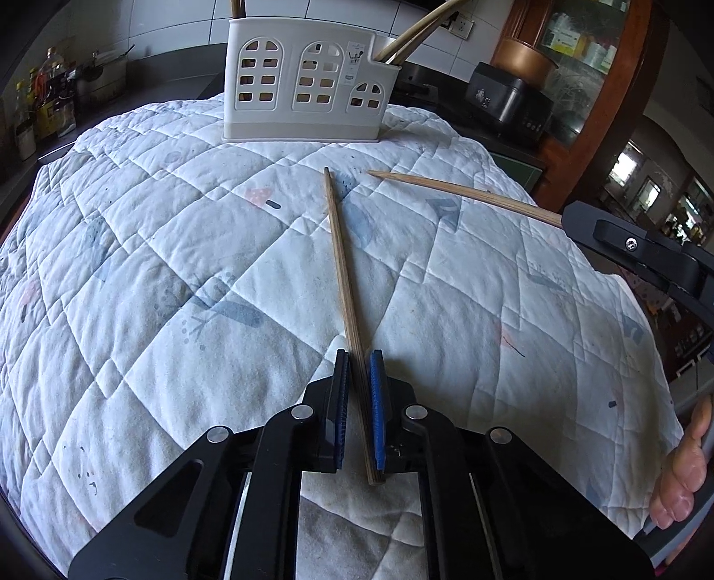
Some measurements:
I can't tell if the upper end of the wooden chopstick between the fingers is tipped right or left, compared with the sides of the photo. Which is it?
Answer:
Left
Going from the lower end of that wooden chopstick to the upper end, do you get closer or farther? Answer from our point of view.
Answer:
Farther
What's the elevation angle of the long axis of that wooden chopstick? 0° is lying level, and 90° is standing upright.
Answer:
0°
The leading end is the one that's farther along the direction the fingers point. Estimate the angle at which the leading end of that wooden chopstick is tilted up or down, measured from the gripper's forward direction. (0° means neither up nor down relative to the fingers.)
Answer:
Up by 38°
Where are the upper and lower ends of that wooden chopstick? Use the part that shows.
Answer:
(327, 167) and (378, 484)
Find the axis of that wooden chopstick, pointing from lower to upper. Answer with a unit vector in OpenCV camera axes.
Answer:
(-0.15, -0.80, 0.59)
